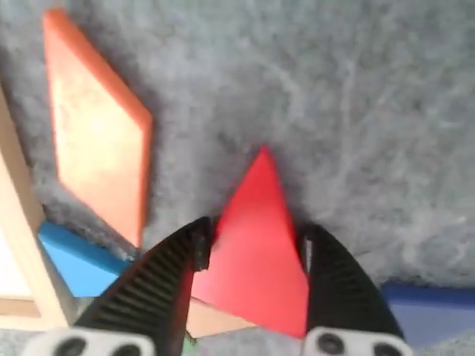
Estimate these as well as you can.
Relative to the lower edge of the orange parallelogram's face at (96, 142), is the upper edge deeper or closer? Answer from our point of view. Closer
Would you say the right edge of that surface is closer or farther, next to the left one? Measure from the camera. Closer
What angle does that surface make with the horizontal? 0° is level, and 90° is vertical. 2°
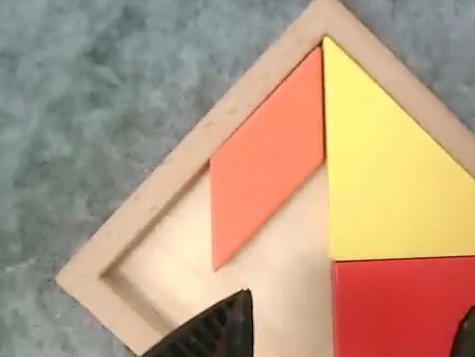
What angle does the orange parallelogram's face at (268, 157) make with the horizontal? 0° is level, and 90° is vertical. 3°
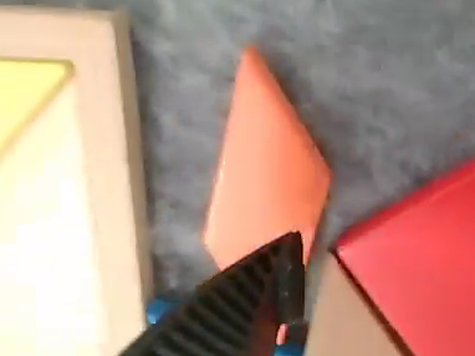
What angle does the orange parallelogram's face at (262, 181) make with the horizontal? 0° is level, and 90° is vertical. 4°
